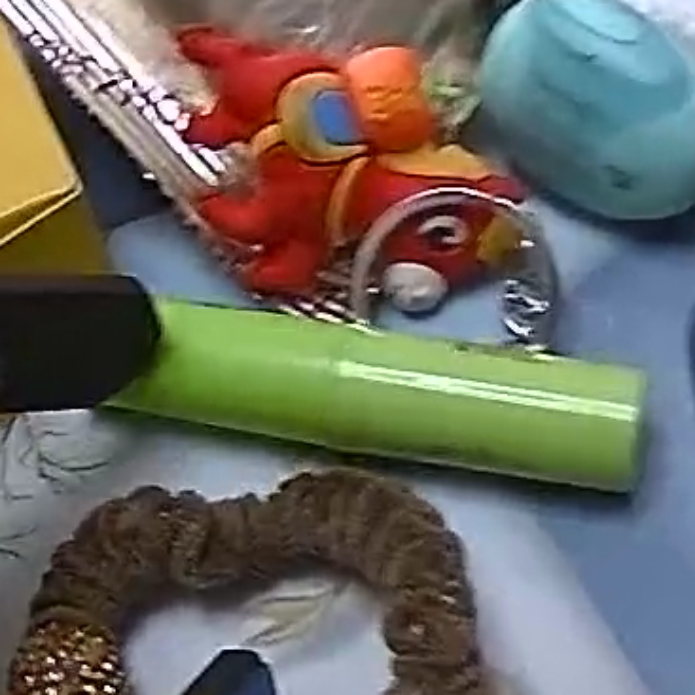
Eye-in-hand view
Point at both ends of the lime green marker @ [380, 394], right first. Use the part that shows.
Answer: [641, 443] and [120, 343]
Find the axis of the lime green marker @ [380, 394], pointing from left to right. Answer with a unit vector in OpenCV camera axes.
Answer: (0.94, 0.18, -0.29)
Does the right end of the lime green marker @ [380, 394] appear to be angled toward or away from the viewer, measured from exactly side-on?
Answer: toward
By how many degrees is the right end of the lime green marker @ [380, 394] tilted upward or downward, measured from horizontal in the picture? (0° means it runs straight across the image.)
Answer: 11° down
